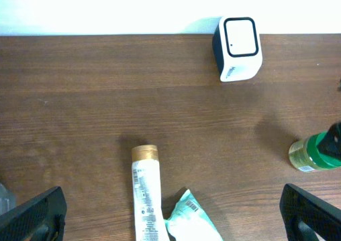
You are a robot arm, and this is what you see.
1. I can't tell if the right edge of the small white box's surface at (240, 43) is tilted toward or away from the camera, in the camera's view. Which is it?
Away from the camera.
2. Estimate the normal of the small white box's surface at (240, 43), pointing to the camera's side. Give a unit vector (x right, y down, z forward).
(0.12, -0.05, -0.99)
